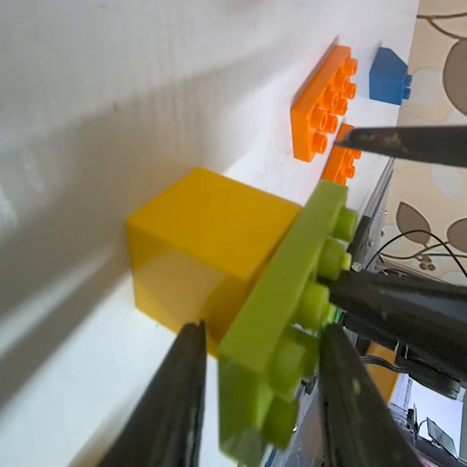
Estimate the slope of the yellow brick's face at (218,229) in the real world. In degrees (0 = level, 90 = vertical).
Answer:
88°.
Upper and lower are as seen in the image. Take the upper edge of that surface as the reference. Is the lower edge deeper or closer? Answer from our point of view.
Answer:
Closer.
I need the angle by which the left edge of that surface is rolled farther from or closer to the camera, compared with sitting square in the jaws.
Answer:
Closer to the camera by 4°.
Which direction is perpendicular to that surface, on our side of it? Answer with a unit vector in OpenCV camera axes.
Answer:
(0.02, -0.73, -0.69)
